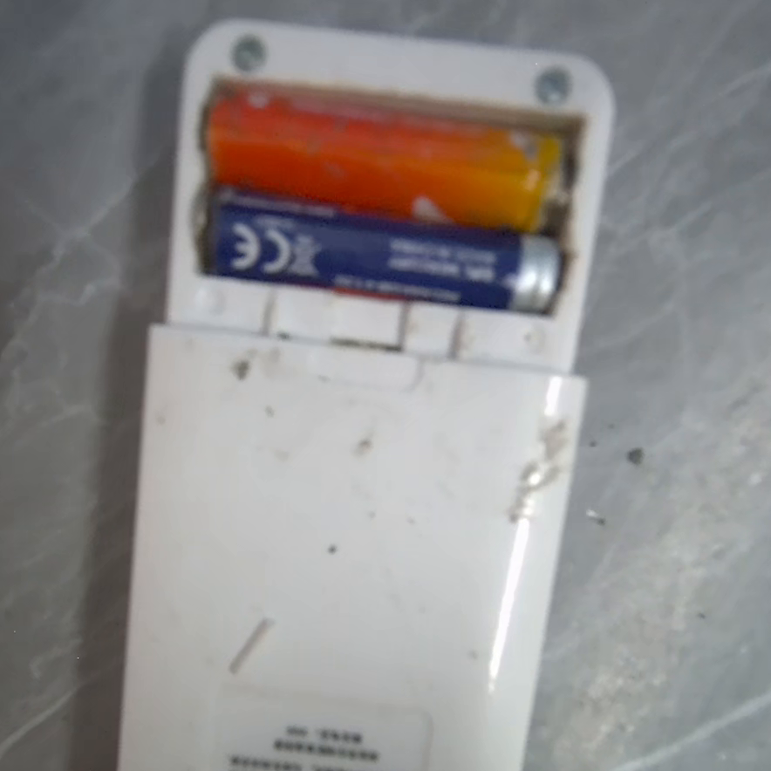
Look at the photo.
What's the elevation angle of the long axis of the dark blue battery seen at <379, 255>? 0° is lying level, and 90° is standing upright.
1°
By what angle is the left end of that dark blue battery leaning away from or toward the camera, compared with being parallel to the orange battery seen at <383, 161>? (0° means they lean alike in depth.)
toward the camera by 1°
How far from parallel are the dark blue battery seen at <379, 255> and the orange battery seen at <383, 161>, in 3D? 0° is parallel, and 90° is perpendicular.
2°
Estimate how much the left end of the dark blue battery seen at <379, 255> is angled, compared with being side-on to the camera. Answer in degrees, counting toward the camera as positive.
3
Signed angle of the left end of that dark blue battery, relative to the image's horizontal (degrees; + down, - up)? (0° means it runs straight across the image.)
-8
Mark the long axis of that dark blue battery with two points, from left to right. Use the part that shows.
<208, 230> and <558, 282>
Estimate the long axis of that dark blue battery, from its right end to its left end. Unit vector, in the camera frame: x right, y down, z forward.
(-0.98, -0.15, -0.08)
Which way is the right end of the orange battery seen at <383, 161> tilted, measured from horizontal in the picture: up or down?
down
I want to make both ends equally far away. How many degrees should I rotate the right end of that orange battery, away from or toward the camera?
0°
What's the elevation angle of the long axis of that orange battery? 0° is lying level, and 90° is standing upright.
0°
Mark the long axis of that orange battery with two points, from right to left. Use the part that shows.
<565, 195> and <205, 128>
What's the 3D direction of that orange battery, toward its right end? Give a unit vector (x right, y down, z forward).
(0.98, 0.19, 0.07)
